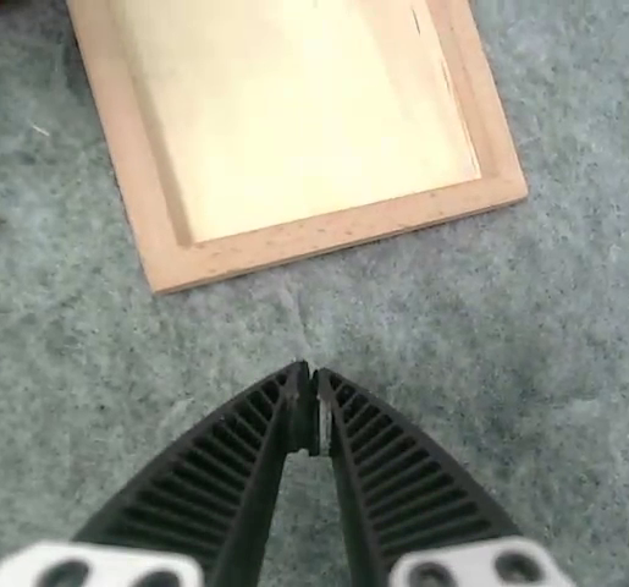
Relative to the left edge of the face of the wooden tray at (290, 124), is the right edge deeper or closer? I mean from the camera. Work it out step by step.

Normal (right, down, forward): (0.22, -0.23, -0.95)
Result: deeper

